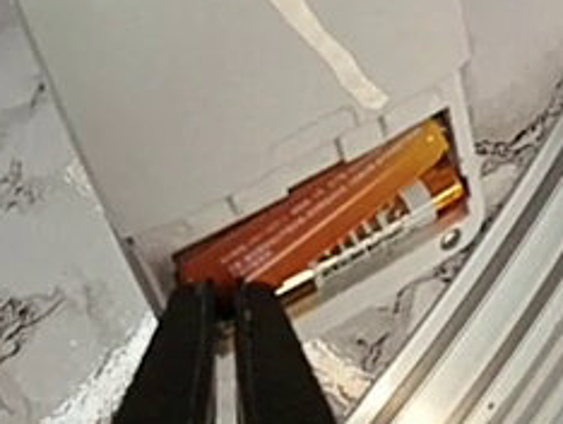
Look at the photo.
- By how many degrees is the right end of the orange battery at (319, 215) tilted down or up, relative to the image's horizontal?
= Up by 31 degrees.
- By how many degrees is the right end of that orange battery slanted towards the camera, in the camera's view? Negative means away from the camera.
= -15
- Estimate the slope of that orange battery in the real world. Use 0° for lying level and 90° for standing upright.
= 2 degrees.
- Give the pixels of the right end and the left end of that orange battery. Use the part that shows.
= (447, 134) and (186, 290)
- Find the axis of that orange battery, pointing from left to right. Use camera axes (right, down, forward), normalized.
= (0.84, -0.49, 0.21)
